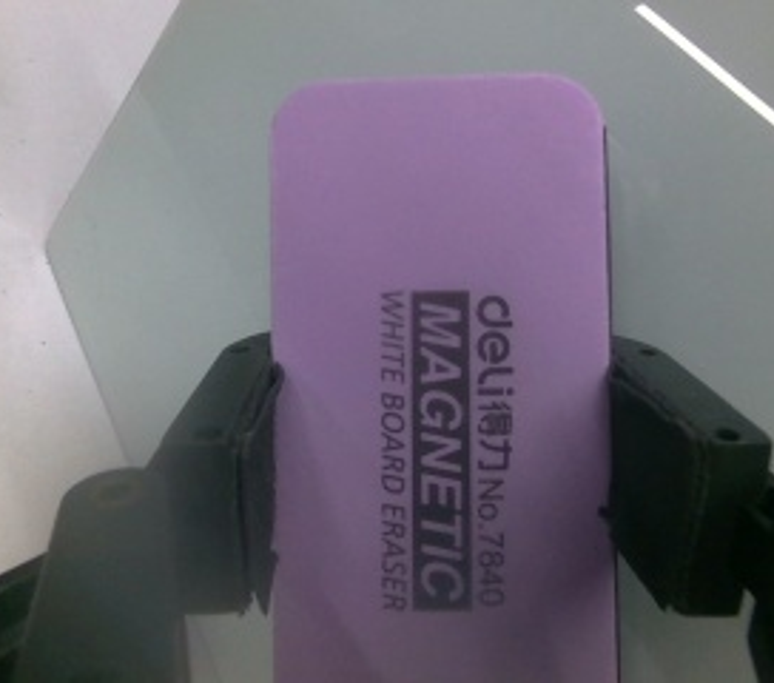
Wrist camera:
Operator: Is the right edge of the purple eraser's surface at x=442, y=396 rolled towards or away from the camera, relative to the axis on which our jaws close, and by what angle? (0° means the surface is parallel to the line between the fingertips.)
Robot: 6° towards.
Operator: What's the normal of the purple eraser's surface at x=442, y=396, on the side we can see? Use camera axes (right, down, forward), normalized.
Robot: x=-0.09, y=-0.03, z=-0.99
